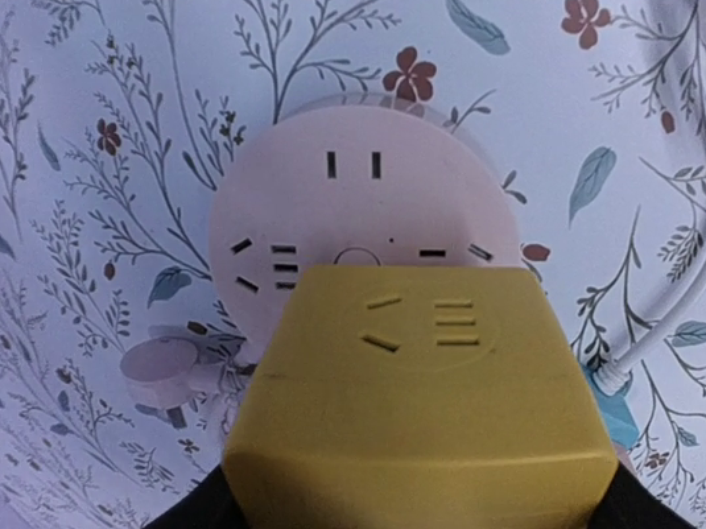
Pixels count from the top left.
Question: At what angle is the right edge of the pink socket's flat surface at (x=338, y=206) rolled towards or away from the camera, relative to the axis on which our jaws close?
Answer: 0 degrees

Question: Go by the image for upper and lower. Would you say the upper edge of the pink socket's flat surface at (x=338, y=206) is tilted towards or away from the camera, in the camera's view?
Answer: towards

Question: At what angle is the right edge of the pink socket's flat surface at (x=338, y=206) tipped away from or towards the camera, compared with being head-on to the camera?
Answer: towards by 10 degrees

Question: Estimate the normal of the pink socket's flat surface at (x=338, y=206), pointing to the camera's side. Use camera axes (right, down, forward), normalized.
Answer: [-0.14, 0.44, -0.89]

